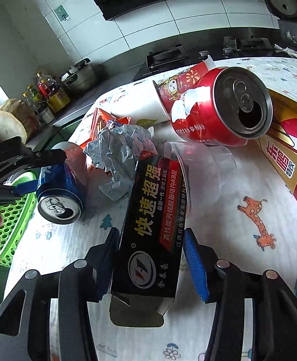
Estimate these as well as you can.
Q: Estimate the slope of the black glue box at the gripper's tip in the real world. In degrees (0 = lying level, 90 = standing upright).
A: 8 degrees
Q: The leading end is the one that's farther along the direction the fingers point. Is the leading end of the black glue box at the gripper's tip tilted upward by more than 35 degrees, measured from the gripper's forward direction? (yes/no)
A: yes
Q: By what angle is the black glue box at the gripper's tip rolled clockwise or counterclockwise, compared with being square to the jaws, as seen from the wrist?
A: CW by 11 degrees
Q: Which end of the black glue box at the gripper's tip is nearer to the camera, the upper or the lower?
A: lower
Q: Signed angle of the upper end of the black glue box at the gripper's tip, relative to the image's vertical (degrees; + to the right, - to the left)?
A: 9
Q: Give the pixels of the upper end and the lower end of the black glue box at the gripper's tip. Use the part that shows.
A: [164, 153] and [137, 329]
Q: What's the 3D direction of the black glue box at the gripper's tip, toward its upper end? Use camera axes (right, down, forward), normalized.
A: (0.15, -0.86, 0.49)
